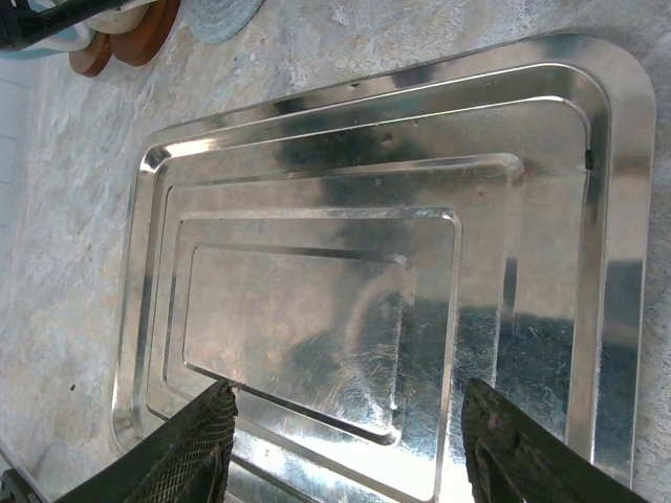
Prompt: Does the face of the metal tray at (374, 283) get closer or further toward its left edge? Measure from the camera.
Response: further

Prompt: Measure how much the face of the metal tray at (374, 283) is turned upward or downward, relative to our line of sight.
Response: upward by 2°

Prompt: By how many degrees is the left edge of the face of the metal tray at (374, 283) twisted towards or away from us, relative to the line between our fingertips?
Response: away from us by 36°

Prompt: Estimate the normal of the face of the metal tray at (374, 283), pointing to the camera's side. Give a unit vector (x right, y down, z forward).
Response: x=-0.61, y=-0.09, z=-0.78

